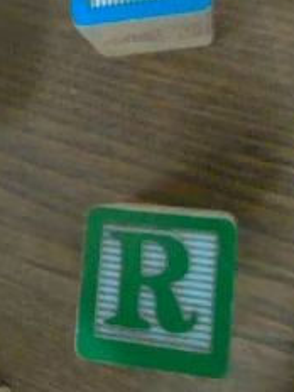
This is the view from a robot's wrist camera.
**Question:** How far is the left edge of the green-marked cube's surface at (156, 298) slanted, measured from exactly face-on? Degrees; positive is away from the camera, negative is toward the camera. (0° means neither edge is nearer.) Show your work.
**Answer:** Normal (right, down, forward): (-0.14, 0.02, -0.99)
Result: 8

